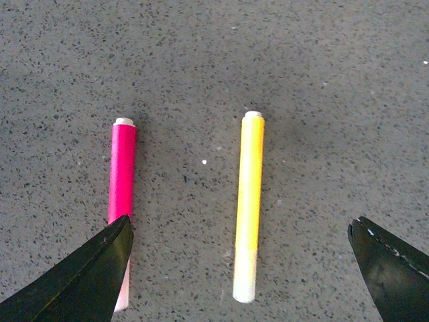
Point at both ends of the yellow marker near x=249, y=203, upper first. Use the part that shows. x=254, y=111 and x=243, y=302
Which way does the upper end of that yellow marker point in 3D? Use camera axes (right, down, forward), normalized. (0.07, -0.99, 0.09)
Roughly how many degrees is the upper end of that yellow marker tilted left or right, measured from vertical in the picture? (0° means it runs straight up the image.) 3 degrees right
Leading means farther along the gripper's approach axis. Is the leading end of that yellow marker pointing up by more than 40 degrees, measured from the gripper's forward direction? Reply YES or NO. YES
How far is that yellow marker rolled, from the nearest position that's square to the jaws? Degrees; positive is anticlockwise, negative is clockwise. -3
